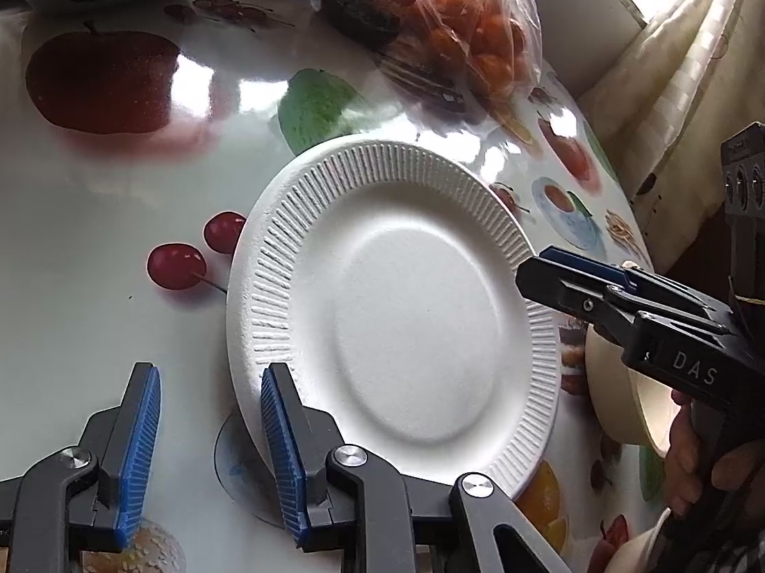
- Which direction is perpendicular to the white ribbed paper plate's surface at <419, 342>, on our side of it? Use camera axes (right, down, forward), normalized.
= [0.57, -0.33, -0.75]
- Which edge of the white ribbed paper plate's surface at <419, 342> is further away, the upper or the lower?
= upper
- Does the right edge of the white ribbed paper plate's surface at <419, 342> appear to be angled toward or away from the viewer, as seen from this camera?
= away
